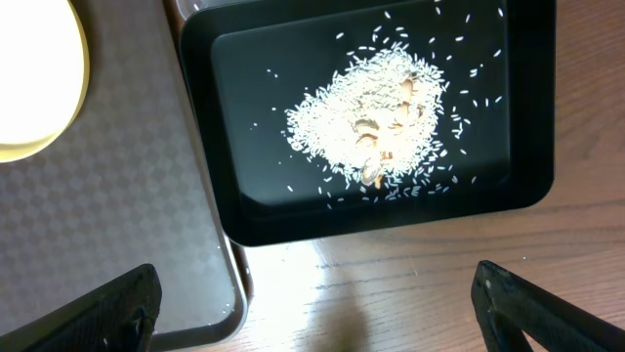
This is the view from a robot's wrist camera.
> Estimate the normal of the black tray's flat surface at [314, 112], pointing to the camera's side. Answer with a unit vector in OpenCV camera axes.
(-0.01, 0.23, -0.97)
